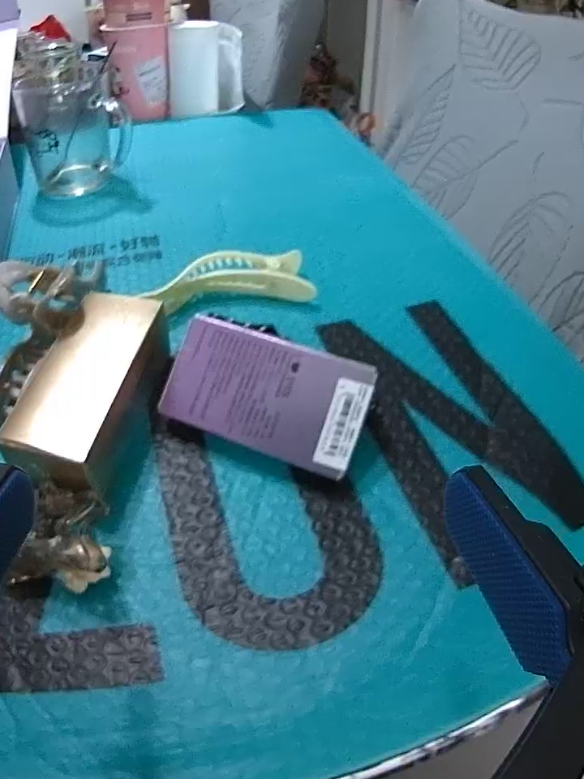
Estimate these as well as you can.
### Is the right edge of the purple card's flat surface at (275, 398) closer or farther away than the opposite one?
closer

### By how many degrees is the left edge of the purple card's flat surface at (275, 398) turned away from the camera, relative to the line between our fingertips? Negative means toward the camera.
15

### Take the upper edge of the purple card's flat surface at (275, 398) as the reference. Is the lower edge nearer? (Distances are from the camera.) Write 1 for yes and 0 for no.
1

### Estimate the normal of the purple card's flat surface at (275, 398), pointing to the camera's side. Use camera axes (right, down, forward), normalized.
(-0.15, -0.17, -0.97)

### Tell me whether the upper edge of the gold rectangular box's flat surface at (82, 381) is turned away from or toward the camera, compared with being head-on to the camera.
away

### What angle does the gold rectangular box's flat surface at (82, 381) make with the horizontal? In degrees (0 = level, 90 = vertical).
3 deg

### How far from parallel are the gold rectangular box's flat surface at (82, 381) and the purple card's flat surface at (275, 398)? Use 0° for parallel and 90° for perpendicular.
33 deg

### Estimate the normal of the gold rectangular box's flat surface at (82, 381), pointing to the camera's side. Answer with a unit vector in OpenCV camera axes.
(0.06, -0.64, -0.76)

